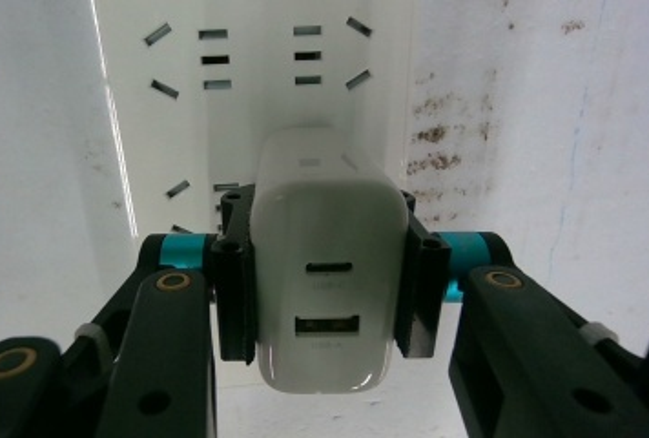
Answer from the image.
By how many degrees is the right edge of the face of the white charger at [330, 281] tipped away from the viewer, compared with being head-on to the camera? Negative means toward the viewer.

10

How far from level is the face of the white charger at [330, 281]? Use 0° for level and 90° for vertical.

4 deg

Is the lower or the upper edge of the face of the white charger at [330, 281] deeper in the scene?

Lower

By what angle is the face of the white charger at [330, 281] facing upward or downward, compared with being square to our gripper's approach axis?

Down by 1 deg

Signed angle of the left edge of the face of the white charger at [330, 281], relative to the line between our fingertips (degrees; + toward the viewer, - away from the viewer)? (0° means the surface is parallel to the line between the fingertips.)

1

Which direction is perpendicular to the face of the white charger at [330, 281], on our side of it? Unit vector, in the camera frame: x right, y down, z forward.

(0.15, 0.32, -0.94)

